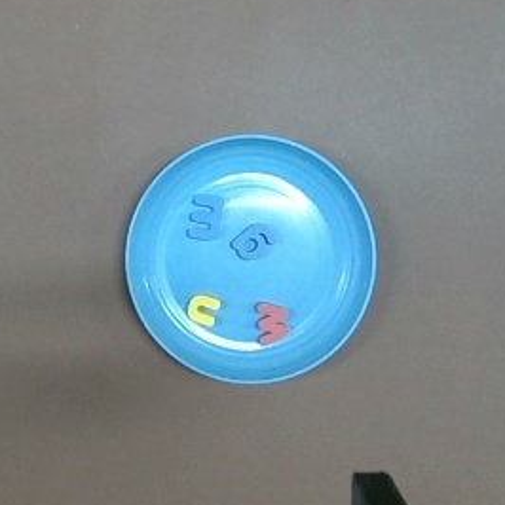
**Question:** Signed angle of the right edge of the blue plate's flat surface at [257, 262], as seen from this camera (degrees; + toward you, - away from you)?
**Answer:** -3

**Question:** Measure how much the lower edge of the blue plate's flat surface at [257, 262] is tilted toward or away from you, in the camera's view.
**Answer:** 5 deg away.

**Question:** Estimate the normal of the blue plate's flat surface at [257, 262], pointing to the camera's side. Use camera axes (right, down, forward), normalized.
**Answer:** [0.04, 0.08, -1.00]

